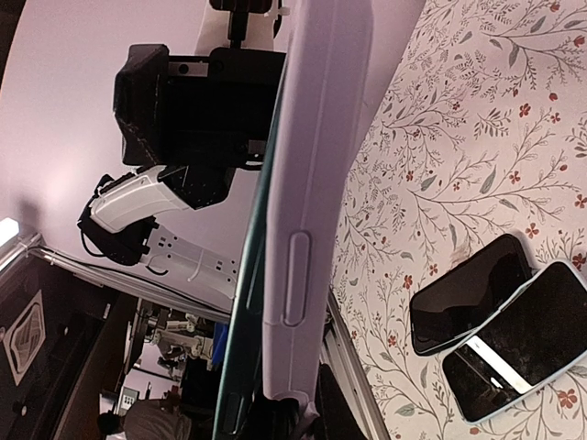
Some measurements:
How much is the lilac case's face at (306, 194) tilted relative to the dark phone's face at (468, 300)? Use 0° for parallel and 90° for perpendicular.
84°
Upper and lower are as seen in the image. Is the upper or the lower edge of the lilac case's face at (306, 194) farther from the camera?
the lower edge
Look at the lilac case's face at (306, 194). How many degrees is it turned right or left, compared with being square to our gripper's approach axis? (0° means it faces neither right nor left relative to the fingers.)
4° right
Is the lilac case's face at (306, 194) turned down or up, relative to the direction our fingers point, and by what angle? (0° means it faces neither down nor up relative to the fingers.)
8° up
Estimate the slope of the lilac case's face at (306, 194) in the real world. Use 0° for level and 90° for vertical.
84°
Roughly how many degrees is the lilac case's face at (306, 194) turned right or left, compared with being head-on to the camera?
6° right
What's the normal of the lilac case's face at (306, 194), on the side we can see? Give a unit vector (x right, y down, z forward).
x=0.06, y=0.30, z=-0.95
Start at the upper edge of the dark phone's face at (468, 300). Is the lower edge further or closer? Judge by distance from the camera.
closer
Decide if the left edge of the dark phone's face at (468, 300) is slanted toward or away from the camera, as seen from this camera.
away from the camera
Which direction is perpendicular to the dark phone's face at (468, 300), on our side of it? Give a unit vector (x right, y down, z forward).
x=-0.91, y=-0.32, z=-0.26
